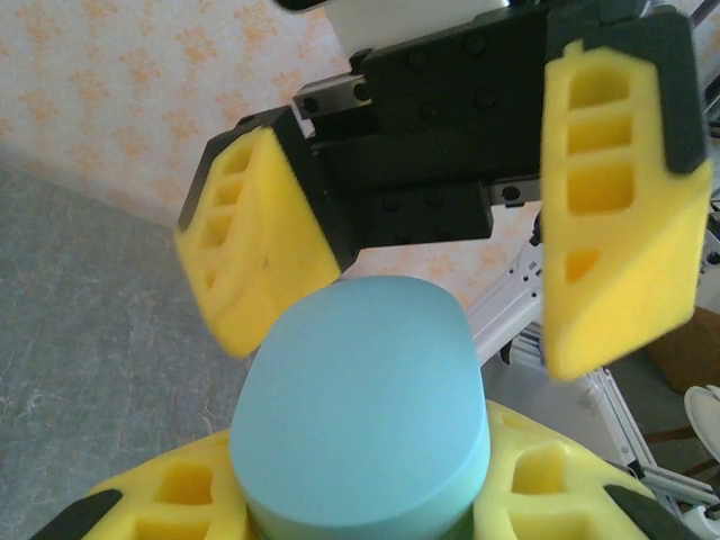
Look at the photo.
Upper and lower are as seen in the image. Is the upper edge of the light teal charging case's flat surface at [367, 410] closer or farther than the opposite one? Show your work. Normal (right, down, forward): [-0.06, -0.88, -0.47]
Result: farther
